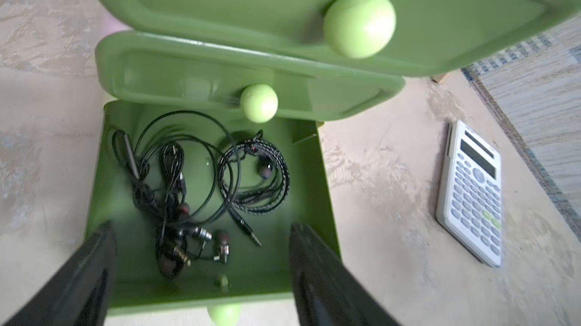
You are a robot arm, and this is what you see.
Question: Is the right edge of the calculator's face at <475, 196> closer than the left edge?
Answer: No

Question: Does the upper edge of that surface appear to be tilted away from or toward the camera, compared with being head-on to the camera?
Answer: Away

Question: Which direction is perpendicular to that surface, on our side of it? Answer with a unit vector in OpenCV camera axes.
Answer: (0.55, -0.24, -0.80)

